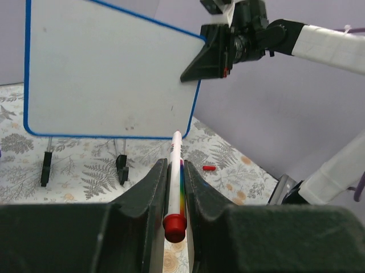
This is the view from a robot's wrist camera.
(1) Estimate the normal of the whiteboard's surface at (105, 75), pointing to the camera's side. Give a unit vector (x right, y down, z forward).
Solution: x=0.53, y=0.37, z=-0.77
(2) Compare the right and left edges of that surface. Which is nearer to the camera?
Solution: Left.
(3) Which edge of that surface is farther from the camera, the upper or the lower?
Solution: Lower.
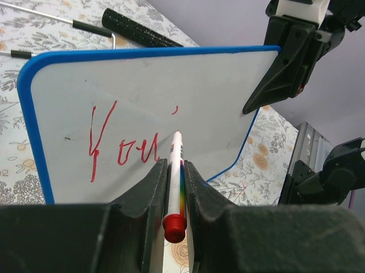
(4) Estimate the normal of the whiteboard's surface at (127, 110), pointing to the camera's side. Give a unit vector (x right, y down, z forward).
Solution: x=0.66, y=0.51, z=-0.55
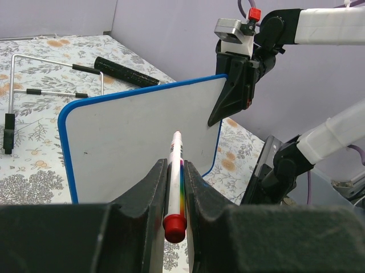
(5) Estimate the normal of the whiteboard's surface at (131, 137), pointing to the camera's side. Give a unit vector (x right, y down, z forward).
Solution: x=0.74, y=0.35, z=-0.57
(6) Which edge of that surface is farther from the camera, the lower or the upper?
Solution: Lower.
